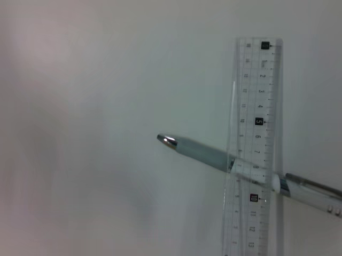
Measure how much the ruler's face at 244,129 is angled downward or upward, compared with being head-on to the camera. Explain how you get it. Normal (right, down, forward): [-0.23, 0.10, -0.97]
Result: down by 6 deg
